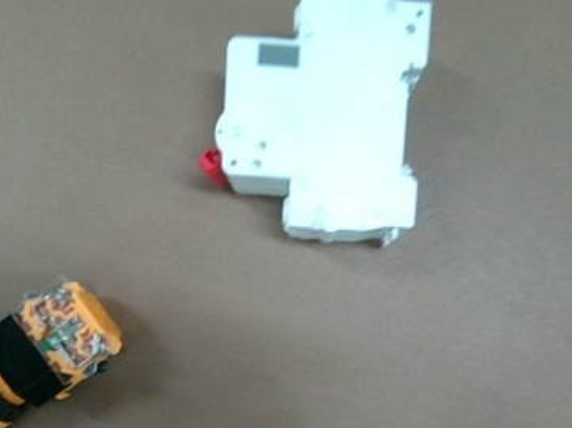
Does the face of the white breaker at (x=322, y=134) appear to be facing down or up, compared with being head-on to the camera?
Up

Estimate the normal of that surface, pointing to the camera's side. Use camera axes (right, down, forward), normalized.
[-0.02, -0.15, -0.99]

